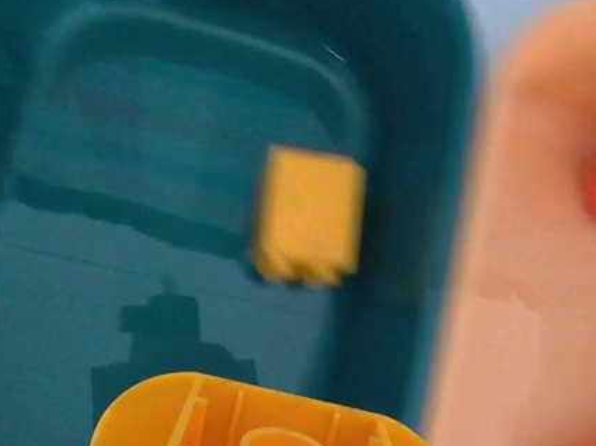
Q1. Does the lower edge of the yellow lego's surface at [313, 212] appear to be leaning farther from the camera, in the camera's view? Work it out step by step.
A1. Normal (right, down, forward): [0.24, -0.18, -0.95]
Result: no

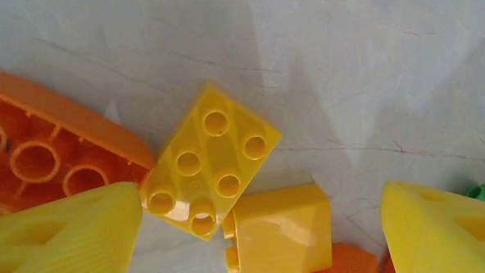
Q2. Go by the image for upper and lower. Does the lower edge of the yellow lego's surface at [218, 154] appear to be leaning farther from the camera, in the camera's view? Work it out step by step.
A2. Normal (right, down, forward): [0.09, 0.38, -0.92]
Result: yes

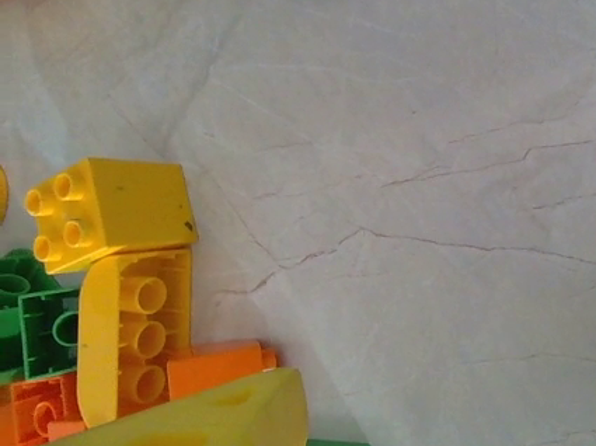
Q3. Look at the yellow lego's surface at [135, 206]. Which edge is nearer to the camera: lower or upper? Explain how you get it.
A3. Normal (right, down, forward): [0.75, -0.31, -0.59]
Result: the lower edge

